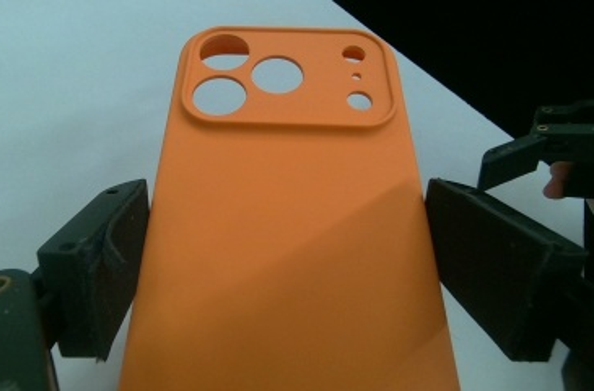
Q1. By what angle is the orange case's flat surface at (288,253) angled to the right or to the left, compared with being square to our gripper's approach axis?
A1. to the left by 2 degrees

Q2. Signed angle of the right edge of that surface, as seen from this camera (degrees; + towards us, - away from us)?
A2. -5

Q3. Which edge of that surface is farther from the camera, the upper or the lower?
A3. the upper edge

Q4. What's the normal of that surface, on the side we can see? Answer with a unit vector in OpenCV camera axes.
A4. x=0.10, y=-0.41, z=-0.91

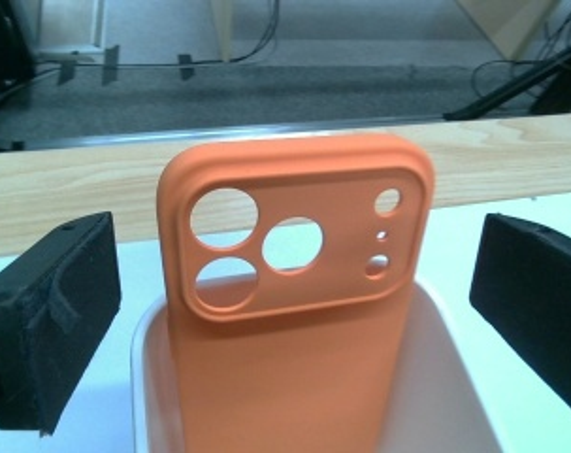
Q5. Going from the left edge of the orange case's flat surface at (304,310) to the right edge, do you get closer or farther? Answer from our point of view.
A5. farther

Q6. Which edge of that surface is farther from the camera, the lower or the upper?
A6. the lower edge

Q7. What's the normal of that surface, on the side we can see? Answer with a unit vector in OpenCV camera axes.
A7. x=0.27, y=0.48, z=-0.84

